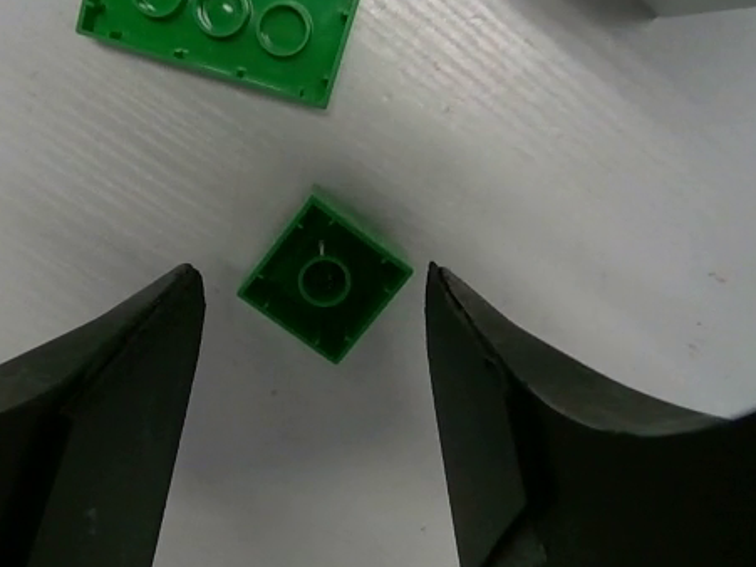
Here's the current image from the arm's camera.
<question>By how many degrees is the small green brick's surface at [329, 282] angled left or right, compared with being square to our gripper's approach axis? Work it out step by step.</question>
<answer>Normal (right, down, forward): (0.03, 0.34, -0.94)
Fingers: (-0.03, -0.84, 0.54)
Result: 1° left</answer>
